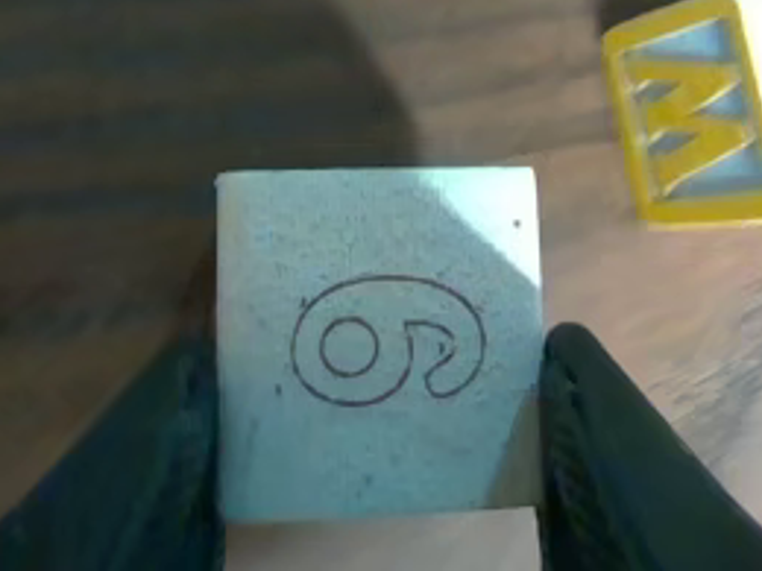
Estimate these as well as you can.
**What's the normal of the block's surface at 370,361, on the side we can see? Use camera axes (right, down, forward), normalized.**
[0.03, 0.07, -1.00]

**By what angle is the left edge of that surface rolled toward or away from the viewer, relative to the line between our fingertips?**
1° toward.

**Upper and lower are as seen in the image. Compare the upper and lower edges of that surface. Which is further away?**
Lower.

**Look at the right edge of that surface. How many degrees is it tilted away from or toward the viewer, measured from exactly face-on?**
1° away.

